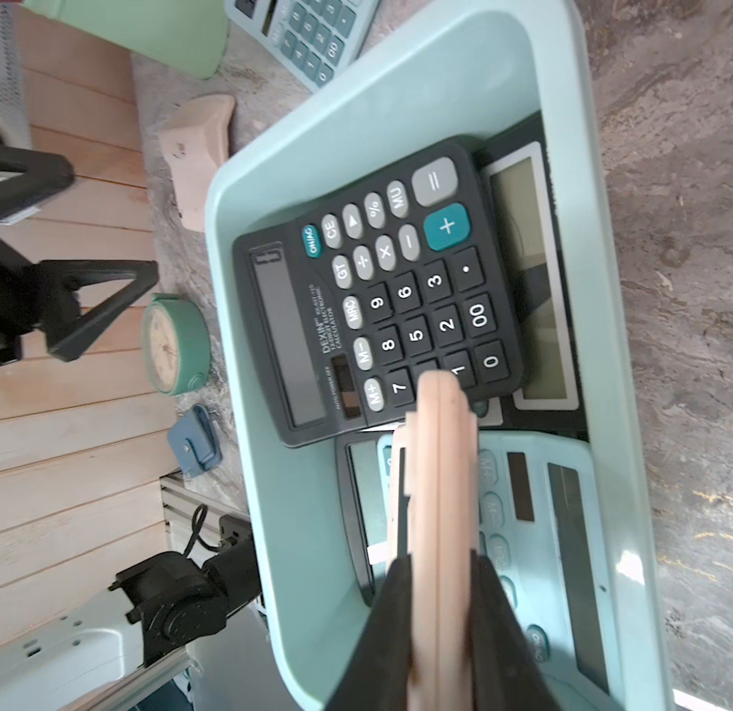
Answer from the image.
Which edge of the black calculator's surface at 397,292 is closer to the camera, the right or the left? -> Right.
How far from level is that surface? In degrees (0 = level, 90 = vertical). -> 12 degrees.
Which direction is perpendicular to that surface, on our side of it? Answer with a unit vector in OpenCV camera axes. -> x=-0.53, y=0.12, z=-0.84
